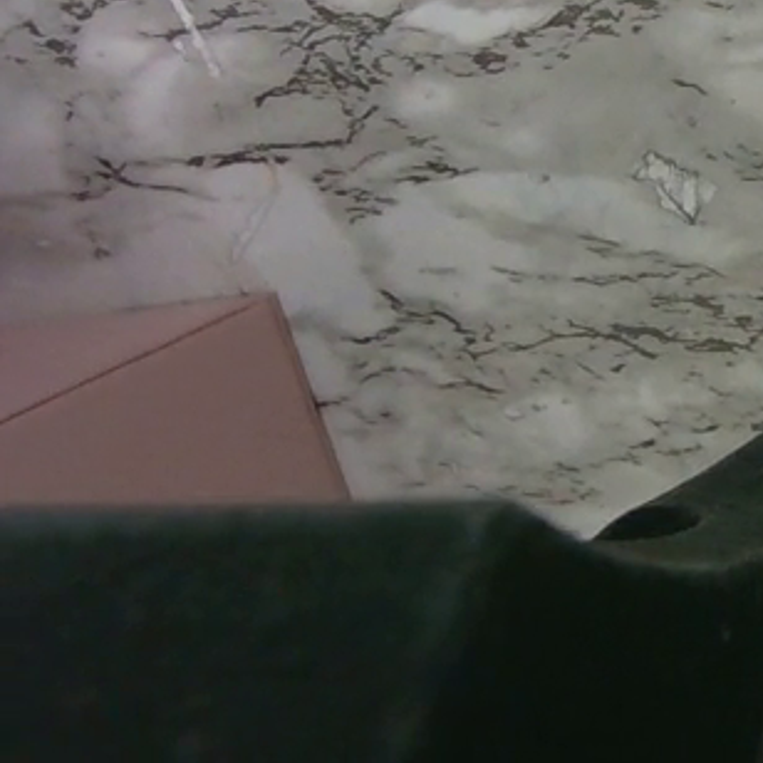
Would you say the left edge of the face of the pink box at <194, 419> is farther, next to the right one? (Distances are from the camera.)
No.
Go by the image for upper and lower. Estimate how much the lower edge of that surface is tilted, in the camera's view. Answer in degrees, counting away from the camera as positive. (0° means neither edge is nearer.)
-3
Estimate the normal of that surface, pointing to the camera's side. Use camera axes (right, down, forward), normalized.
x=0.76, y=-0.06, z=-0.65
